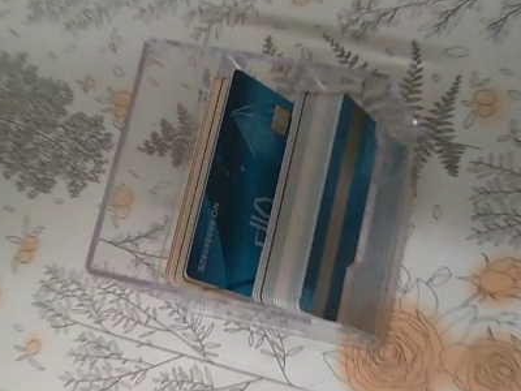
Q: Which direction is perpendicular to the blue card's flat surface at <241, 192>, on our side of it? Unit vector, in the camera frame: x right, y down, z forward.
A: (0.62, -0.10, -0.78)
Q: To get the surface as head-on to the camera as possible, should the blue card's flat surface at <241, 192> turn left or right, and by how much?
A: turn it left by 37 degrees
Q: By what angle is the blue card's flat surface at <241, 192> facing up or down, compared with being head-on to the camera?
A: up by 8 degrees
